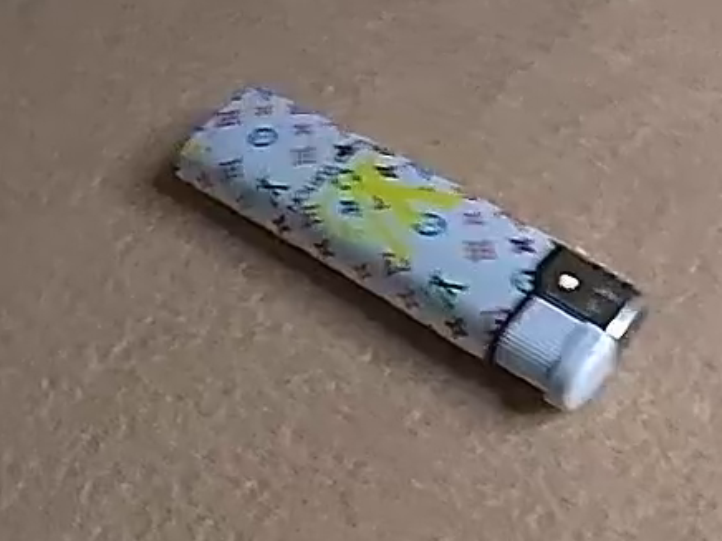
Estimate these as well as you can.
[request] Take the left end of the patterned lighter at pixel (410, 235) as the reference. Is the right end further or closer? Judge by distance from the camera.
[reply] closer
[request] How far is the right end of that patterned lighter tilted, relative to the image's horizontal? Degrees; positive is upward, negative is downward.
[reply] -31
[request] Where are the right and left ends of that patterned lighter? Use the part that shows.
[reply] (617, 368) and (197, 114)
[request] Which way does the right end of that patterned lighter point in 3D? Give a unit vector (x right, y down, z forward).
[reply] [0.74, 0.48, -0.47]
